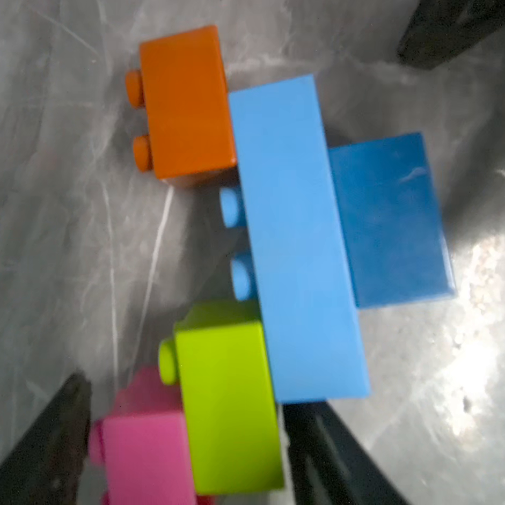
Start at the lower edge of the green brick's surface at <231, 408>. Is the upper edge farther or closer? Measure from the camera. Closer.
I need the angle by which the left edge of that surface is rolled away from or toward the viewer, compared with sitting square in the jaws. Away from the viewer by 11 deg.
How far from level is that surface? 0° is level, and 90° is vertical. 3 deg.
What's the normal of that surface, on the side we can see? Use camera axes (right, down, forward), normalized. (-0.04, 0.12, -0.99)
